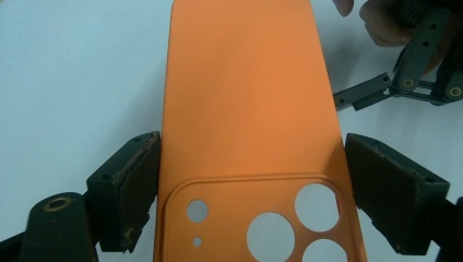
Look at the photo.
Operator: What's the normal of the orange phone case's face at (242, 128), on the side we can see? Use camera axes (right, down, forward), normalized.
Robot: [0.01, -0.35, -0.94]
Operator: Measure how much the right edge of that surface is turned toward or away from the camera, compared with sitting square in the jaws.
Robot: Away from the camera by 1°.
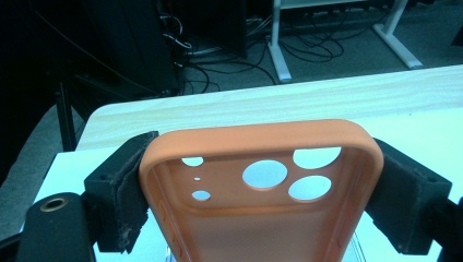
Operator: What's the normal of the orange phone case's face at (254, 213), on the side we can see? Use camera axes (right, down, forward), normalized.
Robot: [-0.02, 0.55, -0.84]
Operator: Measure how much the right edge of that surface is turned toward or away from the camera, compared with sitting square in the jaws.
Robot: Toward the camera by 1°.
